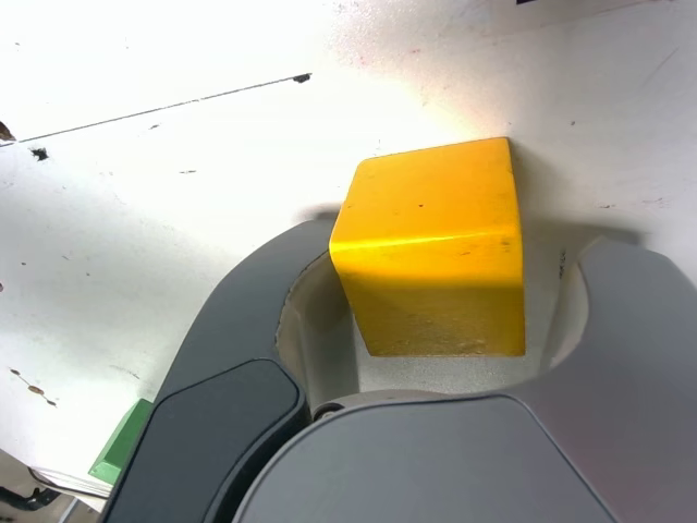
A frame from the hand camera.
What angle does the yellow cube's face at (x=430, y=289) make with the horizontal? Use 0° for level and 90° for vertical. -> 2 deg
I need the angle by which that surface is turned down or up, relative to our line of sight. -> Down by 43 deg
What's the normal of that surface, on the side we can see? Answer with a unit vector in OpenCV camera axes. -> x=-0.22, y=0.63, z=-0.74
